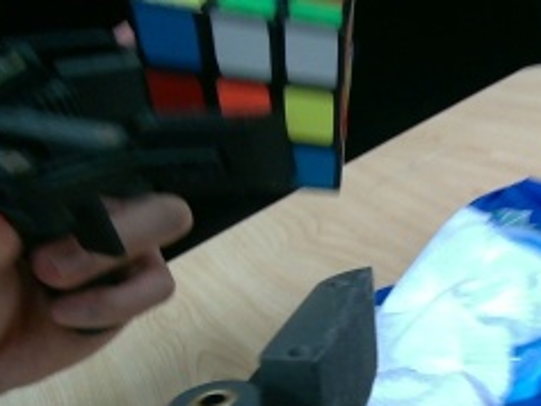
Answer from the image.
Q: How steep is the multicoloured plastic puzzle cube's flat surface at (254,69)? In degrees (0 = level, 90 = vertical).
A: 87 degrees
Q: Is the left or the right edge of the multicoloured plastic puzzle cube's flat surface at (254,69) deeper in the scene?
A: Left
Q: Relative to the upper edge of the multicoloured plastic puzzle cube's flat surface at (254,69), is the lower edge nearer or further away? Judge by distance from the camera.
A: Further away
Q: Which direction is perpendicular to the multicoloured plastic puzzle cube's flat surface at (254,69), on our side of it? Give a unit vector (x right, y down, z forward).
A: x=-0.20, y=0.45, z=-0.87
